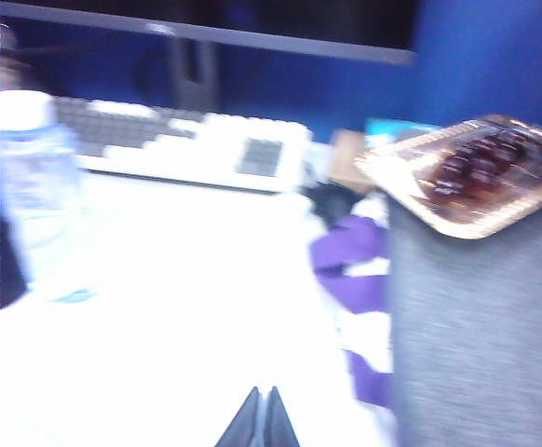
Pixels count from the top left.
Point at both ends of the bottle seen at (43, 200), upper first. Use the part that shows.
(30, 90) and (56, 305)
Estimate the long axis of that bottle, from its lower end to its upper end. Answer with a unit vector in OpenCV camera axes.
x=0.25, y=-0.71, z=-0.66
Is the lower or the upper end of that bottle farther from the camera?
the lower end
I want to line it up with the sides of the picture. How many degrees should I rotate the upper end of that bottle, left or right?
turn it right by 7°
